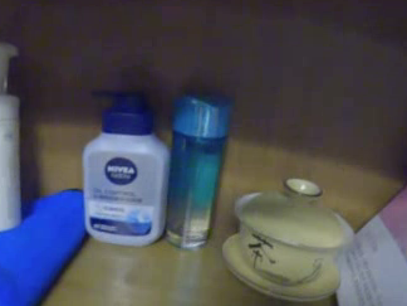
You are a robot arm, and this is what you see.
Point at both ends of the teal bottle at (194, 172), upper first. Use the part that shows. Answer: (202, 97) and (186, 248)
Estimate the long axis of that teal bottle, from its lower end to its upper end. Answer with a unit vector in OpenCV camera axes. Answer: x=0.10, y=-0.94, z=-0.33
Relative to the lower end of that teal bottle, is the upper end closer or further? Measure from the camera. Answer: closer
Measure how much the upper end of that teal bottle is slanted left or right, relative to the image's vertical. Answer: right by 6 degrees
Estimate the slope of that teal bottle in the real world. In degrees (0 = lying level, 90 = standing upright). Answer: 86 degrees
